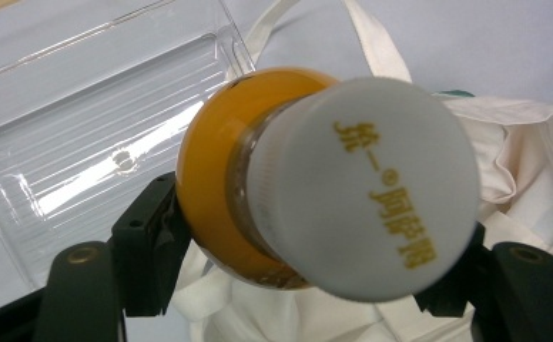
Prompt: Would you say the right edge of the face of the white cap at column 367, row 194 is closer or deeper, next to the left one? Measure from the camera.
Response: Deeper

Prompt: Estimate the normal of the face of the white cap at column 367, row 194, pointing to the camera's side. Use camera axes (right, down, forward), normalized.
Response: [0.16, -0.01, -0.99]

